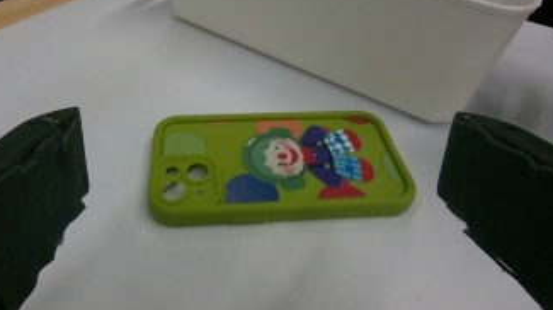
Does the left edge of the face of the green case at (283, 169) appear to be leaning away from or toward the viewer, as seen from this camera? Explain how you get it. Normal (right, down, forward): x=0.13, y=-0.66, z=-0.74
Result: Toward
